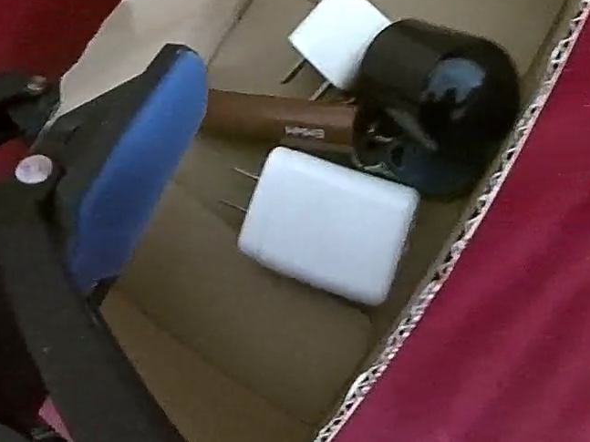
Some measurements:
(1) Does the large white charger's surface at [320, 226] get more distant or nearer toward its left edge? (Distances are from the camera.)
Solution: More distant.
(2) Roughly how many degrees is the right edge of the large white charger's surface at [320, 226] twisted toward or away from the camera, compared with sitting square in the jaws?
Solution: Toward by 7 deg.
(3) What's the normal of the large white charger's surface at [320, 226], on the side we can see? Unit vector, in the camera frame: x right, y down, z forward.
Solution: (-0.34, 0.08, -0.94)
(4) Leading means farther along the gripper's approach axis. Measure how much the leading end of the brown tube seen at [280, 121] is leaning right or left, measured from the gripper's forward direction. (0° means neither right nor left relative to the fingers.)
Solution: Left by 73 deg.
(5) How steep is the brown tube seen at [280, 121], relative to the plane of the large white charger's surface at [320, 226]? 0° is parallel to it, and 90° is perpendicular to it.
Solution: 14 deg.
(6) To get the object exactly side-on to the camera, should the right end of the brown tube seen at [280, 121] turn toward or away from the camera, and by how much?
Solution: Turn it away from the camera by 36 deg.
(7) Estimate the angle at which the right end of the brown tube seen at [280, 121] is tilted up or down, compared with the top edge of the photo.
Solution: Down by 6 deg.
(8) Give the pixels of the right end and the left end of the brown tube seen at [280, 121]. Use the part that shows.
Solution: [358, 127] and [202, 111]
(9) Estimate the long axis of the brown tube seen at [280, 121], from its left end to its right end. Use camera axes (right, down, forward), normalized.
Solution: (0.82, 0.14, -0.55)
